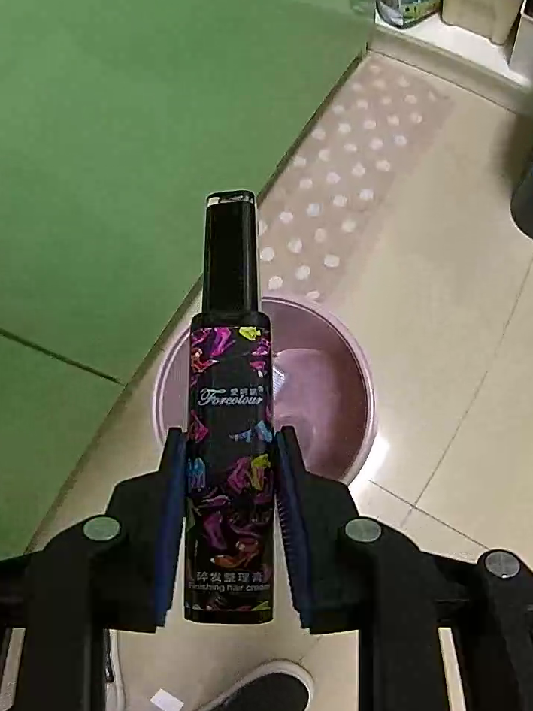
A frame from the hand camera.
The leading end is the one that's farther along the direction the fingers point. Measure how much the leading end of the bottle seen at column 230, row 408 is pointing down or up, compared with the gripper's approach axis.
up by 50°
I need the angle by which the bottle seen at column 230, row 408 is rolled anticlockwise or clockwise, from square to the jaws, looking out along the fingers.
anticlockwise by 1°
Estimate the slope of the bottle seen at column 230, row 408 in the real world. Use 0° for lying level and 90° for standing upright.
9°
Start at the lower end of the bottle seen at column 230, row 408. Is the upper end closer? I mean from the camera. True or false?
false
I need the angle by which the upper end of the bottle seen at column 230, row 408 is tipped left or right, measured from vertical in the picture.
left by 1°
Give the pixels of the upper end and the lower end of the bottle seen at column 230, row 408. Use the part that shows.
column 226, row 191 and column 233, row 623
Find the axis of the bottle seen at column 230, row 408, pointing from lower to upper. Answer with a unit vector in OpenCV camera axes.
[-0.05, -0.93, 0.37]
